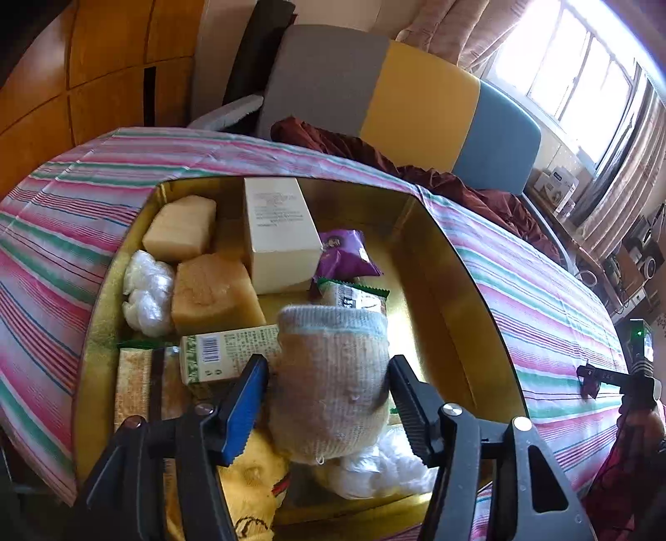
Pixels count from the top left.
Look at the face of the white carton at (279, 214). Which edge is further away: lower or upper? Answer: upper
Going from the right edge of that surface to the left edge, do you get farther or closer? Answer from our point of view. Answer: closer
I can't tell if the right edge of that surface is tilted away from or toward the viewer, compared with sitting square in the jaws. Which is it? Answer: away
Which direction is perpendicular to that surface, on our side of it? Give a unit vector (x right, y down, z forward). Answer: x=0.26, y=-0.63, z=-0.73
